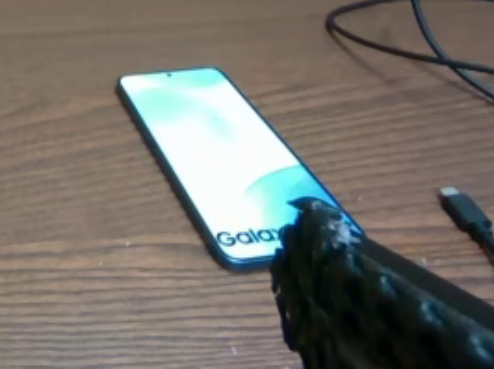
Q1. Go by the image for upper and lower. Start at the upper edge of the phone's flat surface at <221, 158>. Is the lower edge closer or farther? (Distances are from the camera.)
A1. closer

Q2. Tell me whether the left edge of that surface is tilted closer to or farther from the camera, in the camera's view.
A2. closer

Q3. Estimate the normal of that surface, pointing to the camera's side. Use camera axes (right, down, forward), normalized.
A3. (0.22, -0.72, -0.66)

